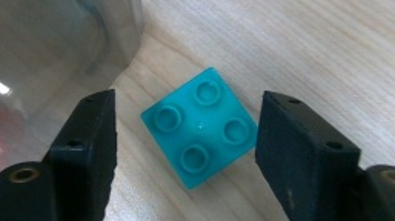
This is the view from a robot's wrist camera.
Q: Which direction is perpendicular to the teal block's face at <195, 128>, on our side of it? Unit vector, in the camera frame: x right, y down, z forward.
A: x=0.00, y=0.01, z=-1.00
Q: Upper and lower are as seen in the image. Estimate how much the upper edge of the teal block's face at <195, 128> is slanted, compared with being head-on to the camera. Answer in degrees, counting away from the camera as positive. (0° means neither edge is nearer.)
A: -4
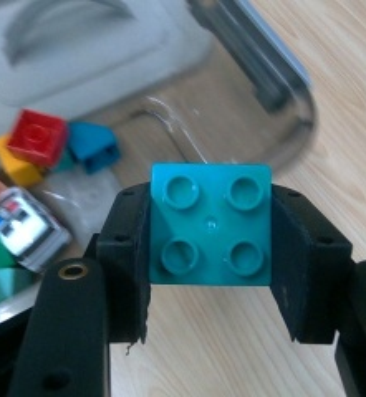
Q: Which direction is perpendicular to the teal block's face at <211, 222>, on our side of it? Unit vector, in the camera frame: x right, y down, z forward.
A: x=0.00, y=-0.08, z=-1.00
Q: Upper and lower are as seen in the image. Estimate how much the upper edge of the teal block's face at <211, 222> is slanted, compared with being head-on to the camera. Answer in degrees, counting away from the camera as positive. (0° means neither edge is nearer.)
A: 1
